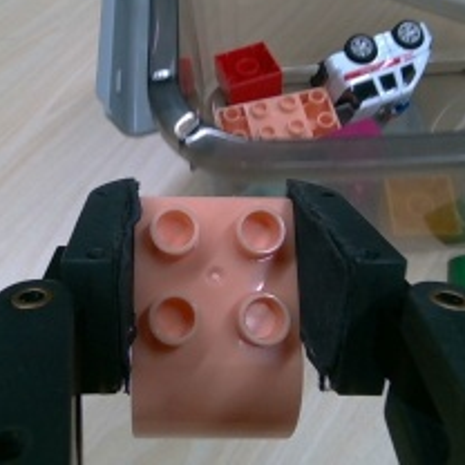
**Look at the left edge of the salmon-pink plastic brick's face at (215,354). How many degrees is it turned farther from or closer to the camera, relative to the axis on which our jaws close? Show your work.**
Normal (right, down, forward): (0.12, -0.27, -0.95)
Line between the fingertips: (0.99, 0.00, 0.13)
Result: 0 deg

